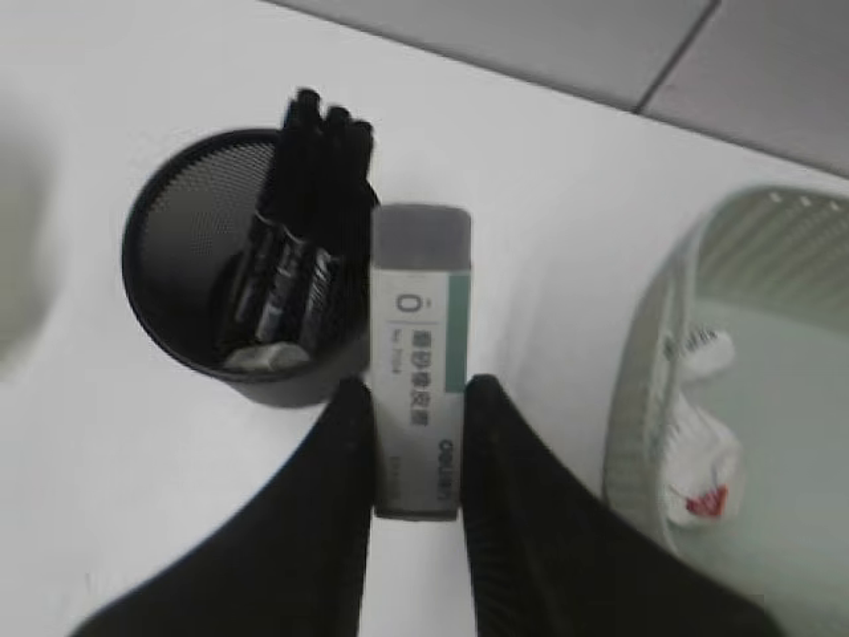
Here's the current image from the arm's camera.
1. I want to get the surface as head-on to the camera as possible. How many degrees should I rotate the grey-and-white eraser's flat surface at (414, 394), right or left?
turn it left by 1°
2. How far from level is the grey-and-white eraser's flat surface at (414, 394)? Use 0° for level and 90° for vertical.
30°
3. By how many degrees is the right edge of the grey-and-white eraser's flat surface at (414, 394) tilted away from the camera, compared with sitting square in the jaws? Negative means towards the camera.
0
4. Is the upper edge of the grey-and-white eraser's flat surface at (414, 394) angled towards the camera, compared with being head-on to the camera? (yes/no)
yes
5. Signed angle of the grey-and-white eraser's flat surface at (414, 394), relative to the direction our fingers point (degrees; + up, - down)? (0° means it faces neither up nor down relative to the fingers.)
10
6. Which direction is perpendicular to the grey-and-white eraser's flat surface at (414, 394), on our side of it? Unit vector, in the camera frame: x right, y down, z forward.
x=0.02, y=0.28, z=-0.96
